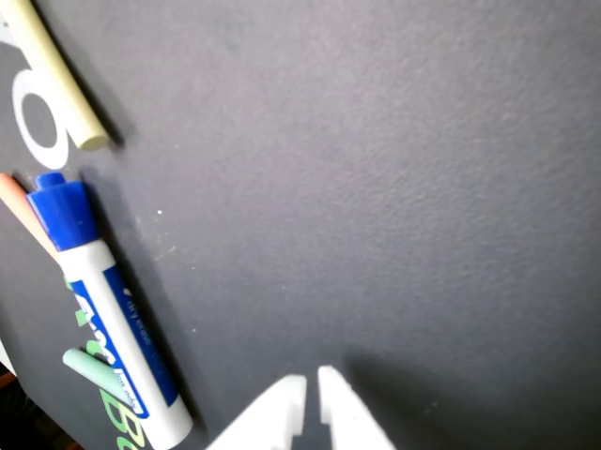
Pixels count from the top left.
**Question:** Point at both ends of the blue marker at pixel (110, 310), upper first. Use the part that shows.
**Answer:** (47, 172) and (174, 446)

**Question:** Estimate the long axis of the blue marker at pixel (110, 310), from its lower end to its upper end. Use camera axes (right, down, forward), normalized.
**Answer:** [-0.30, -0.94, -0.18]

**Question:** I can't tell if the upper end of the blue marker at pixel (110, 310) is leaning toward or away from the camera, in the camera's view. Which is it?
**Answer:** Toward.

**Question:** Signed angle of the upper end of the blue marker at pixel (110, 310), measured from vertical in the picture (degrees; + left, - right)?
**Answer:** 25

